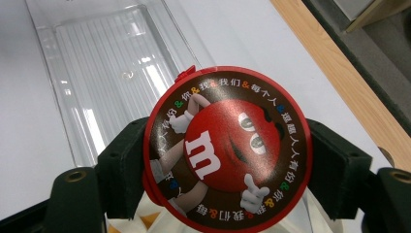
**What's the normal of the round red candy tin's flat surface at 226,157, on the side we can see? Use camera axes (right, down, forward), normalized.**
[0.00, -0.11, -0.99]

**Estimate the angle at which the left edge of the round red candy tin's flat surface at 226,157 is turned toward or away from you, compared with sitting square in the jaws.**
0 deg

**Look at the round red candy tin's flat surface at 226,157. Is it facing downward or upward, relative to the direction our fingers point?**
Up

